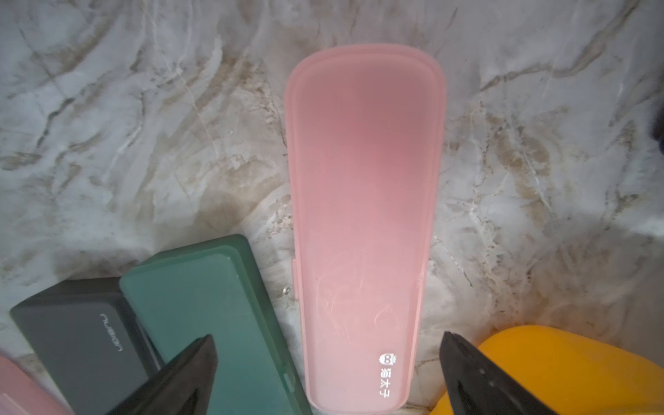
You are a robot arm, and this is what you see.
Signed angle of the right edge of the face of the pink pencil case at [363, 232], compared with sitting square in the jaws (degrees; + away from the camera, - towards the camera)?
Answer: -2
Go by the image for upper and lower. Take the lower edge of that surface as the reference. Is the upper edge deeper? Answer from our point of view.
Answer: no
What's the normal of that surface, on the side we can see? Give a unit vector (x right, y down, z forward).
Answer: (-0.03, 0.30, -0.95)
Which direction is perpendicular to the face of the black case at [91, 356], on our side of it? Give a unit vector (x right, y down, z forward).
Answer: (0.01, 0.31, -0.95)
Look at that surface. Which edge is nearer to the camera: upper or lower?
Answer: upper
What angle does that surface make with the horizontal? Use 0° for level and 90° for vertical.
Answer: 1 degree
